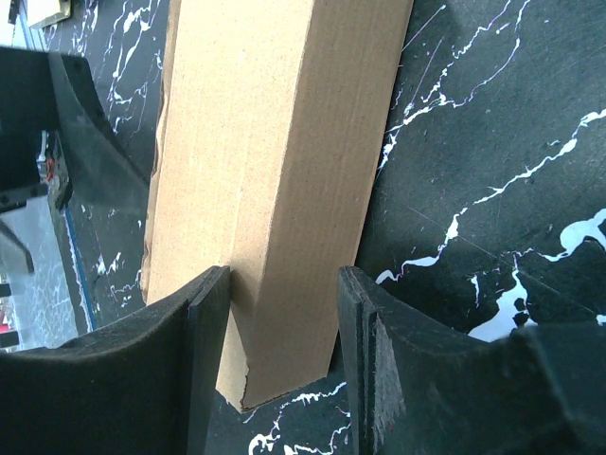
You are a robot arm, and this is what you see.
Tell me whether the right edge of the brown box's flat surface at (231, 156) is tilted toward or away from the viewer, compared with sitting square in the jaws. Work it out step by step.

Normal (right, down, forward): x=-0.68, y=0.02, z=-0.74
Line between the fingertips: x=1.00, y=0.00, z=0.03
Result: toward

